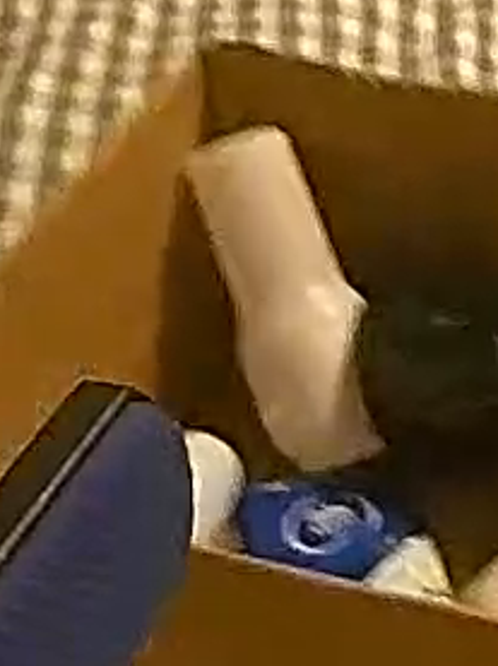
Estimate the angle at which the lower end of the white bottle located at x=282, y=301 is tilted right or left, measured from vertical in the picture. 14 degrees right
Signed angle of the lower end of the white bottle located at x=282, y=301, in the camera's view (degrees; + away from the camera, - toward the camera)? -10
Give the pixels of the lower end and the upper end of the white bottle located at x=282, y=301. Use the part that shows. x=328, y=470 and x=241, y=130
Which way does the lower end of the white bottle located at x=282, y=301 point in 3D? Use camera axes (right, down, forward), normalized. [0.23, 0.96, -0.16]
